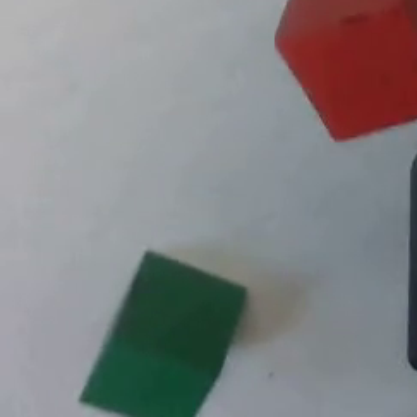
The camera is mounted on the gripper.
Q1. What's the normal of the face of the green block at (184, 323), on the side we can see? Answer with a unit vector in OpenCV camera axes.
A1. [0.33, -0.62, -0.72]

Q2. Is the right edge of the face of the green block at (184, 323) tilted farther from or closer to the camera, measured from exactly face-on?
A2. farther

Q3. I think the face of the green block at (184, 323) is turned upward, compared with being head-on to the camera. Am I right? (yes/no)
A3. yes

